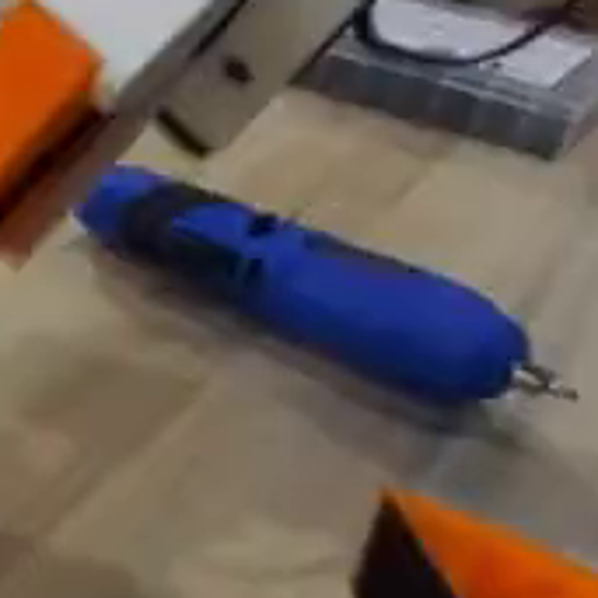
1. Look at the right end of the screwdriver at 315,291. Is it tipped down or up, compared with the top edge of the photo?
Down.
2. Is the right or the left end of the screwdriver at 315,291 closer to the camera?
The right end.
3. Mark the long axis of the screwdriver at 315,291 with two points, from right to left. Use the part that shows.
571,403 and 86,192
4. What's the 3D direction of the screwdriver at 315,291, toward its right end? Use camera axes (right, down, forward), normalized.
(0.83, 0.41, -0.36)
